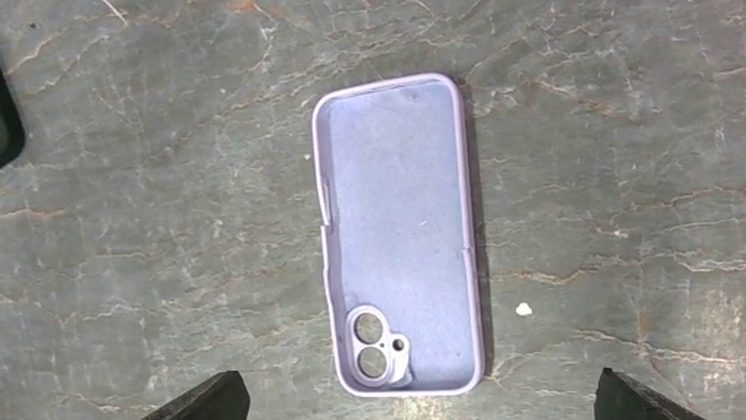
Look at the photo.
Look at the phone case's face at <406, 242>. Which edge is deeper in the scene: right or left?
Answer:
left
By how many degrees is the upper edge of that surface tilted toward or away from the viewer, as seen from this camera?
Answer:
0°
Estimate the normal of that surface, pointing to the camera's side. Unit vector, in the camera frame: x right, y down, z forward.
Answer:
(-0.37, -0.05, -0.93)
